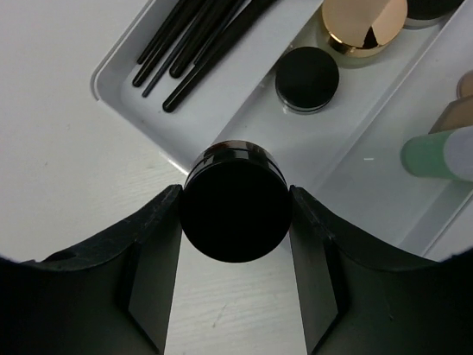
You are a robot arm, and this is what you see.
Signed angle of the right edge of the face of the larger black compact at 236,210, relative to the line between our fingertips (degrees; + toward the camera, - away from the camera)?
-1
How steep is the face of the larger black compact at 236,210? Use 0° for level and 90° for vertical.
17 degrees
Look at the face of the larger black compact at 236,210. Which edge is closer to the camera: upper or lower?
the upper edge
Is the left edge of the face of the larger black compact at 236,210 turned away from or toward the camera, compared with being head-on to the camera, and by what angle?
0 degrees
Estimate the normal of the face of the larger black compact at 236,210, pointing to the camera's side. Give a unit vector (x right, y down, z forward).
[0.00, 0.31, -0.95]
